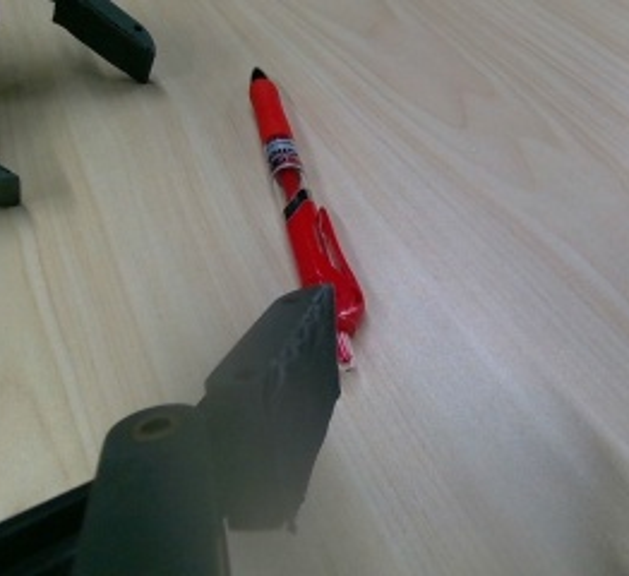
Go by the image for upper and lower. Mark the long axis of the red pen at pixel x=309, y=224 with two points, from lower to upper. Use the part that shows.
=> x=366, y=361 and x=246, y=71
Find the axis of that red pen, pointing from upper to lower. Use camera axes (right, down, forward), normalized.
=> (0.28, 0.75, -0.60)
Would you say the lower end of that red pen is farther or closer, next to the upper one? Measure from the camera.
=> closer
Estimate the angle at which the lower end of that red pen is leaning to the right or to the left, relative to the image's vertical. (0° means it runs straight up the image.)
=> right by 23°
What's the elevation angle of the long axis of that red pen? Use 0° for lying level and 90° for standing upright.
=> 2°
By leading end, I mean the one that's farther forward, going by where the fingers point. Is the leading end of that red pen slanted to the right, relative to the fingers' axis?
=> no
